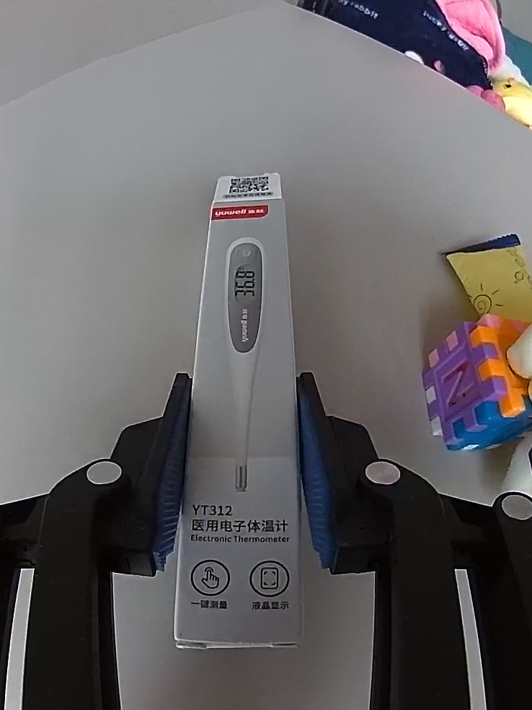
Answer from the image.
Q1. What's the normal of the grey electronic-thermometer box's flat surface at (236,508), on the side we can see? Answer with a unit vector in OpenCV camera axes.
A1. (0.02, -0.49, -0.87)

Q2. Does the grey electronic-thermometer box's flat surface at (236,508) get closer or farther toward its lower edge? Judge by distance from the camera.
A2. closer

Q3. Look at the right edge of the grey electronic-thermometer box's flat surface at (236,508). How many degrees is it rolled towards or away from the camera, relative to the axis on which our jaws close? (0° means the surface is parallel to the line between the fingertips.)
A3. 2 degrees towards

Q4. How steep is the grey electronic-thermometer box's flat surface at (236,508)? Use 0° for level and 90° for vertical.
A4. 15 degrees

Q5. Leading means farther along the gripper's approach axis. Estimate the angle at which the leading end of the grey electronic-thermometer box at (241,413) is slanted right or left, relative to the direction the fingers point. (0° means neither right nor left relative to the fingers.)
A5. 1 degree right

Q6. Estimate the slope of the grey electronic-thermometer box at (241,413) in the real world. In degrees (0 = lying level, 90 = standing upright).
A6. 1 degree

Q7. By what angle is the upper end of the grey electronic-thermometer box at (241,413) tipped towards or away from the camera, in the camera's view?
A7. 32 degrees away

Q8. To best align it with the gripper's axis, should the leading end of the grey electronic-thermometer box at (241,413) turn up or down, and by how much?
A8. turn it 36 degrees down

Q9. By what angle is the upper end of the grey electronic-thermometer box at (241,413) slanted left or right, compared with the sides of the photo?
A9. 1 degree right

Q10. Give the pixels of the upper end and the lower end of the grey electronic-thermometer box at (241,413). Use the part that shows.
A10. (246,173) and (238,649)

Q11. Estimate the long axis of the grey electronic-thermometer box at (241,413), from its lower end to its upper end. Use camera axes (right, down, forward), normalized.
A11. (-0.01, -0.86, 0.51)

